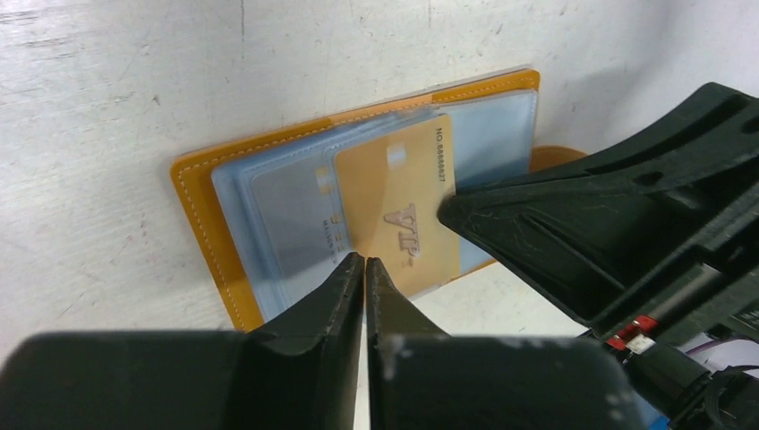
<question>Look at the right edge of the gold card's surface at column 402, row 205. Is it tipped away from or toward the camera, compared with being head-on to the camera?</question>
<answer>away</answer>
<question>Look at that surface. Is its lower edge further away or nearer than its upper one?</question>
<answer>further away</answer>
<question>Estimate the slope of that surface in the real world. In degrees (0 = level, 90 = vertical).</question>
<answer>2 degrees</answer>
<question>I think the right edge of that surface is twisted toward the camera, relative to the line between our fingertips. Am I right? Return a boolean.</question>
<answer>false</answer>
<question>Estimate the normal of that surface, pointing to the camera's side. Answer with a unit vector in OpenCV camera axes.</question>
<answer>x=0.47, y=0.41, z=-0.78</answer>
